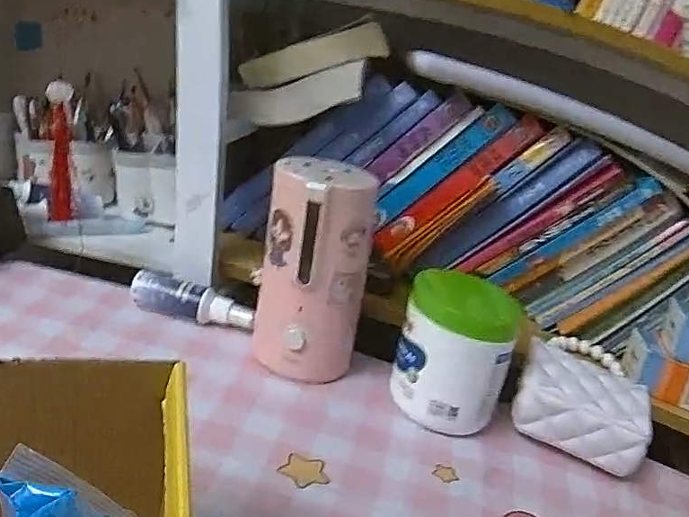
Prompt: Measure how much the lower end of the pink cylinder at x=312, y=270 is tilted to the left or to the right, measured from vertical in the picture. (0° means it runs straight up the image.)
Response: left by 7°

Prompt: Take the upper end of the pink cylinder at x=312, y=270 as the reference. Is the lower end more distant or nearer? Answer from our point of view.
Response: more distant

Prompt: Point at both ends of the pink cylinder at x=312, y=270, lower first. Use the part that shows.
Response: x=296, y=380 and x=324, y=159

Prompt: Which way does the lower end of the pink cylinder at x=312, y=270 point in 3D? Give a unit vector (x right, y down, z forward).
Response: [-0.15, 0.93, 0.34]

